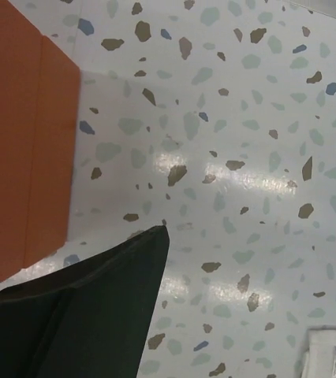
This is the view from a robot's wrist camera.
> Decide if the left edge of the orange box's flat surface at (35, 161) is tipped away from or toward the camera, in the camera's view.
toward
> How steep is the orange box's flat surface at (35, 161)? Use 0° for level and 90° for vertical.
88°
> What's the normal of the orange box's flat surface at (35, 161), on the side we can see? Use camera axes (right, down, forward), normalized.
[0.99, 0.11, -0.04]
